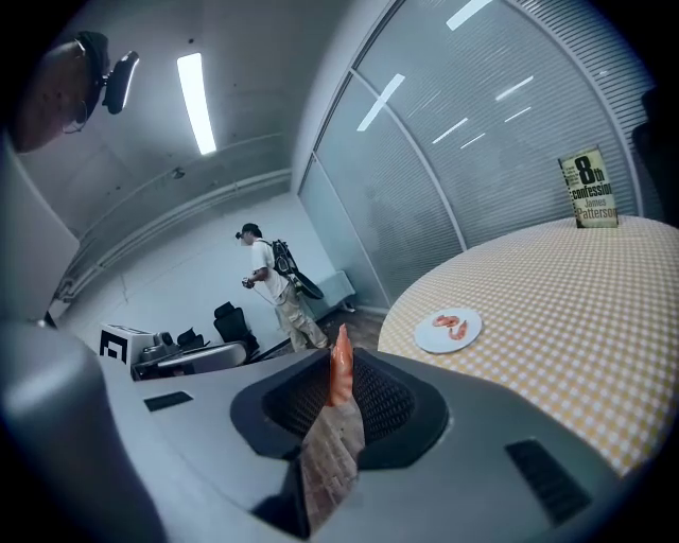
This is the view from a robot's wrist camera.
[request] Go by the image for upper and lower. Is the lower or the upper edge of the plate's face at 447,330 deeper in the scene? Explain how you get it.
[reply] Normal (right, down, forward): (-0.46, -0.88, -0.10)
Result: upper
